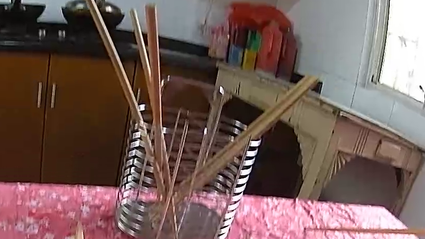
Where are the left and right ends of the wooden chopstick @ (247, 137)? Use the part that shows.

(176, 198) and (314, 75)

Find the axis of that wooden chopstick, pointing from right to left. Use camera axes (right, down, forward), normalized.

[-0.75, 0.65, -0.15]

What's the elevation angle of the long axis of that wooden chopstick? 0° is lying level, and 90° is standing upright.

51°

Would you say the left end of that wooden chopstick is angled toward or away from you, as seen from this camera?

toward

